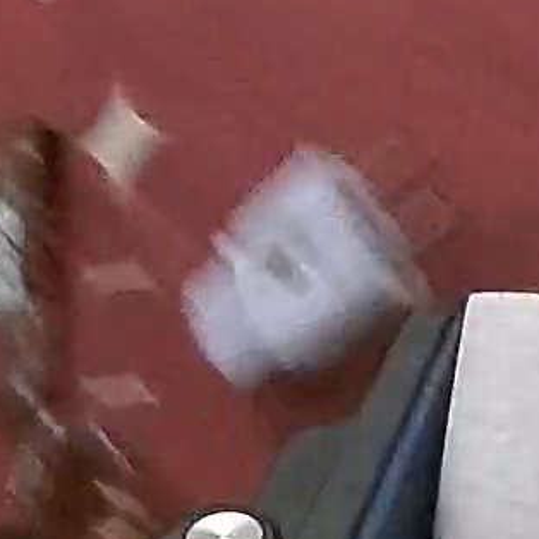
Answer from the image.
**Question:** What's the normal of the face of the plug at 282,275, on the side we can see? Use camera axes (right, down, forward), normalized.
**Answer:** [-0.63, -0.11, -0.77]

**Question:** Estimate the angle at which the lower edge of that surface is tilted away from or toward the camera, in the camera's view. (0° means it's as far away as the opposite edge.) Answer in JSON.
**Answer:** {"direction": "toward", "degrees": 8}

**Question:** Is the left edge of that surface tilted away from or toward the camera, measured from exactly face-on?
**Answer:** away

